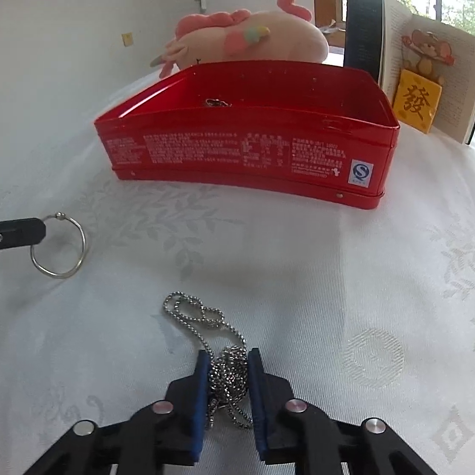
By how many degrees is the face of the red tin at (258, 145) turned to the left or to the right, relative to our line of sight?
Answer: Left by 17 deg
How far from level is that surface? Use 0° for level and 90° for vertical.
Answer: 89 deg
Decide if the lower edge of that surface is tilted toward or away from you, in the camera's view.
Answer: Away
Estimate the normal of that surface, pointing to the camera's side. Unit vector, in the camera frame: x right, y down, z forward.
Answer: (-0.32, 0.70, -0.64)
